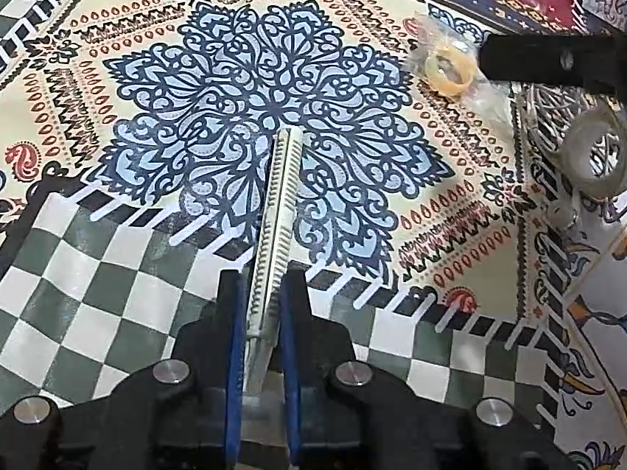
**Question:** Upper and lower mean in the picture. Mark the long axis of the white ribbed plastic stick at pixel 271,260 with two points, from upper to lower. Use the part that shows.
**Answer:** 292,126 and 249,394

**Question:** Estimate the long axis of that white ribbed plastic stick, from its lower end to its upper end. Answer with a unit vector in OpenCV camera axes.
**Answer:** [0.10, -0.89, 0.44]

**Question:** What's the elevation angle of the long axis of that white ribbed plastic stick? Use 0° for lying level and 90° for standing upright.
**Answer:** 1 degree

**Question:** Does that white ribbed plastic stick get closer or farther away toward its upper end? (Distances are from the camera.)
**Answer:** Farther away

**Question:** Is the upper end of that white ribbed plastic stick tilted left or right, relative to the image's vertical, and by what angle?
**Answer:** 9 degrees right

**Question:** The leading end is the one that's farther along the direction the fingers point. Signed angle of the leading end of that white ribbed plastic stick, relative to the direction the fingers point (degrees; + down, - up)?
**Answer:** -41

